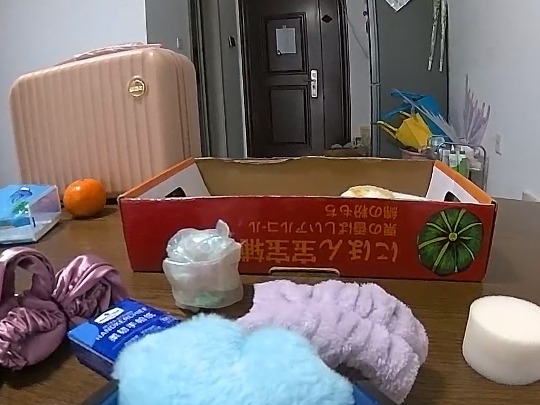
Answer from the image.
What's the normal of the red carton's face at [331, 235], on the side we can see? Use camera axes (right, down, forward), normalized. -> [-0.13, 0.30, -0.95]
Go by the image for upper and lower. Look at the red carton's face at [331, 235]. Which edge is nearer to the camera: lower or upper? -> Upper.
